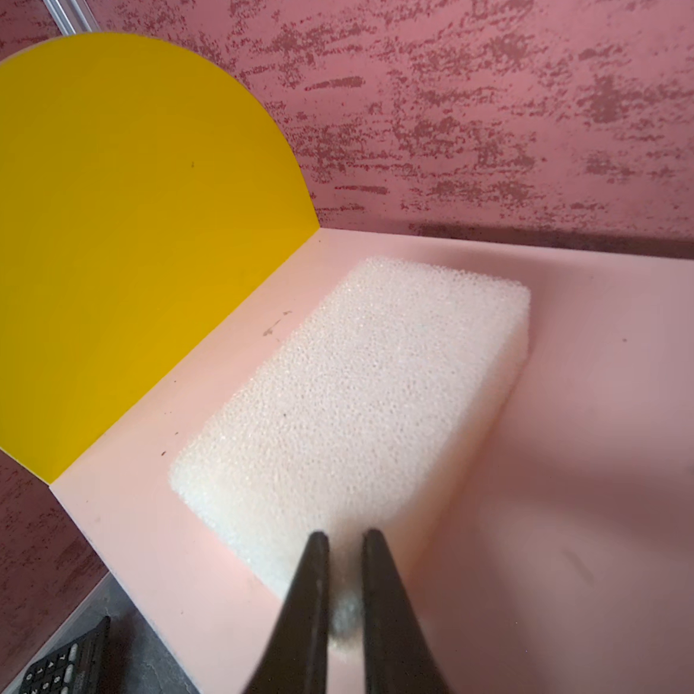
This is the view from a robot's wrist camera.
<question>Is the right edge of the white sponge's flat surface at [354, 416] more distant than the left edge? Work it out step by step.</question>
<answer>Normal (right, down, forward): x=-0.28, y=-0.66, z=-0.69
Result: no</answer>
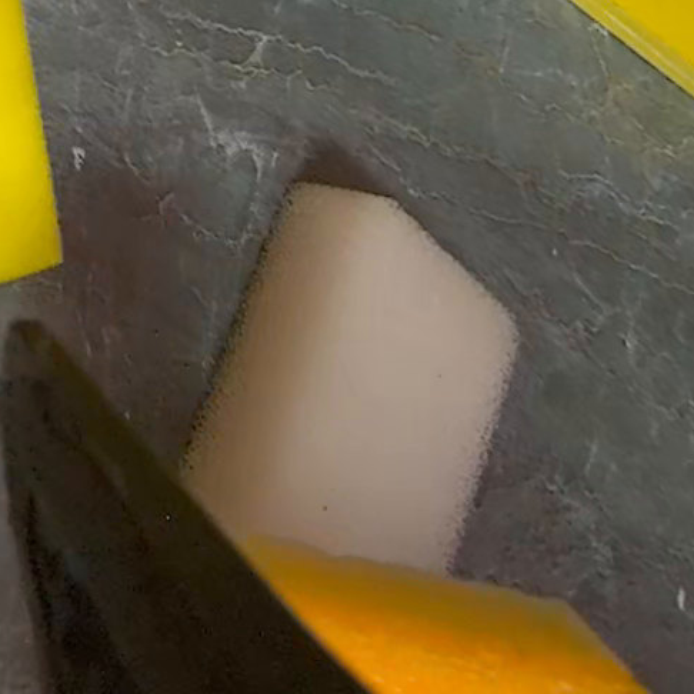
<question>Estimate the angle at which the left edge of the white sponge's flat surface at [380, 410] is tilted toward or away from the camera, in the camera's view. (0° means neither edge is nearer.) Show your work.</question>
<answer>Normal (right, down, forward): x=0.77, y=0.20, z=-0.61
Result: 53° toward the camera</answer>
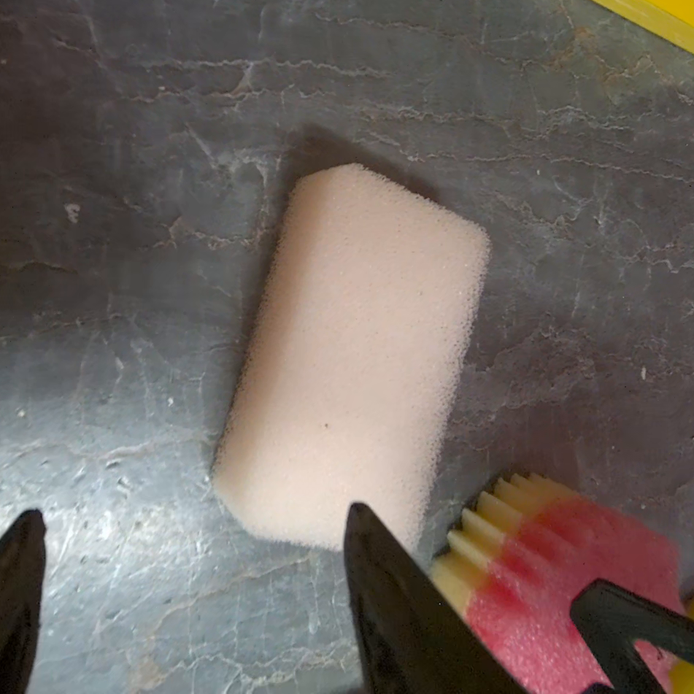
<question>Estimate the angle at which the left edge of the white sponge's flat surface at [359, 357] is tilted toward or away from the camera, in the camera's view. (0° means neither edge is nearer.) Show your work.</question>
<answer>Normal (right, down, forward): x=0.58, y=0.18, z=-0.80
Result: 37° toward the camera</answer>
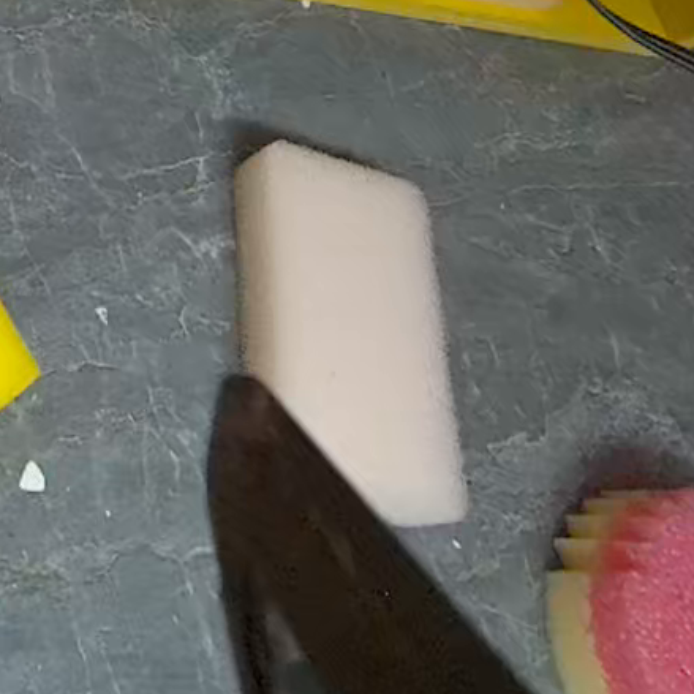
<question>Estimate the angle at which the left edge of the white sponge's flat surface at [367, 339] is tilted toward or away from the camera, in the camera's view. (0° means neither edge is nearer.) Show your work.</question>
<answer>Normal (right, down, forward): x=0.57, y=-0.21, z=-0.79
Result: 37° toward the camera</answer>
